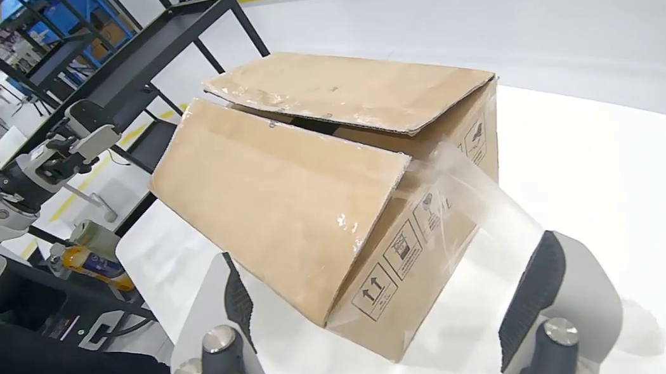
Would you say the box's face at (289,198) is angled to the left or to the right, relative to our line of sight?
To the left.
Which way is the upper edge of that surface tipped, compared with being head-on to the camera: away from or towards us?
Away from us.
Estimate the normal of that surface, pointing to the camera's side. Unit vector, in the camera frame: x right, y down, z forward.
[-0.58, -0.38, -0.72]
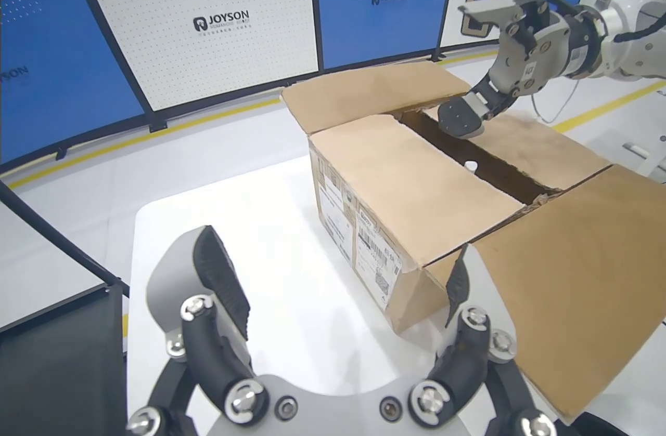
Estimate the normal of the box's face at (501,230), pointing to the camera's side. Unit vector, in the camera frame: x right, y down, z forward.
[-0.05, -0.69, -0.72]
